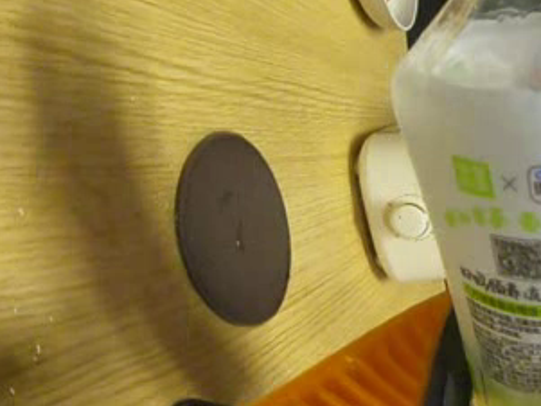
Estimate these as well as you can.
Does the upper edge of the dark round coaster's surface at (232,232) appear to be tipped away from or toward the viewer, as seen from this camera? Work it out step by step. Normal (right, down, forward): [0.85, -0.13, -0.51]
Result: Away
